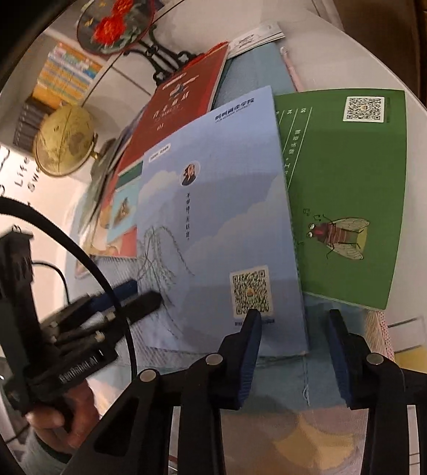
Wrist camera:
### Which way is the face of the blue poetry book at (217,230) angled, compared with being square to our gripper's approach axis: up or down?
up

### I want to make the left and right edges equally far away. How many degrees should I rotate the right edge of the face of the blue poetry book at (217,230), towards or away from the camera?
turn it 40 degrees away from the camera

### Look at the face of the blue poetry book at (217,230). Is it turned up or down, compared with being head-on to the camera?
up

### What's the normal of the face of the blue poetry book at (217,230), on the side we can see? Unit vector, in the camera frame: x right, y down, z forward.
[-0.65, -0.17, -0.74]

